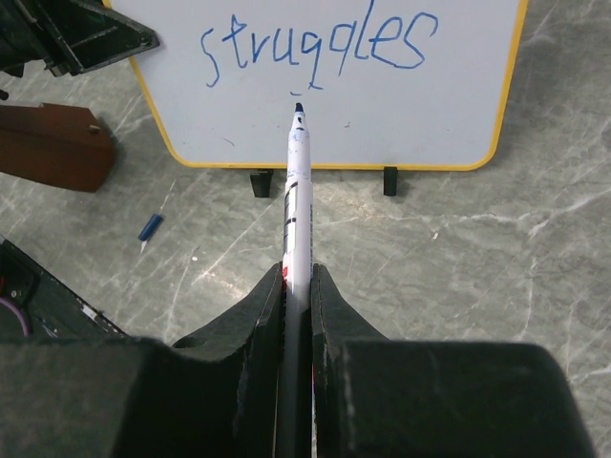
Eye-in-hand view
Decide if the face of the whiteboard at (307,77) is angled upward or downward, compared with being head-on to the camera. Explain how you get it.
Normal (right, down, forward): [-0.21, 0.67, -0.71]
Result: down
